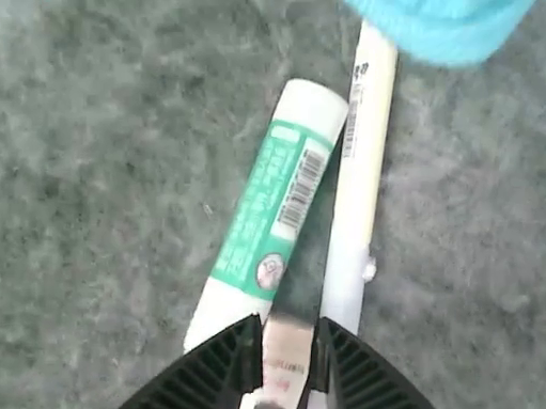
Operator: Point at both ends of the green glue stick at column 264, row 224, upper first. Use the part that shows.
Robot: column 323, row 86 and column 206, row 359
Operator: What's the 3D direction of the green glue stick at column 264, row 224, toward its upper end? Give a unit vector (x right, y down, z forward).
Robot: x=0.39, y=-0.91, z=0.10
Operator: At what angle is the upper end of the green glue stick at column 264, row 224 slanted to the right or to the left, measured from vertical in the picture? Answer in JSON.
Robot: {"direction": "right", "degrees": 23}
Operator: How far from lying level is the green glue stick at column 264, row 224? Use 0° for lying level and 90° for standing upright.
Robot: 4°.
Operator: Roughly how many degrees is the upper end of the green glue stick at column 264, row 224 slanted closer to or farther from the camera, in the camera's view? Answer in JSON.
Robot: {"direction": "farther", "degrees": 4}
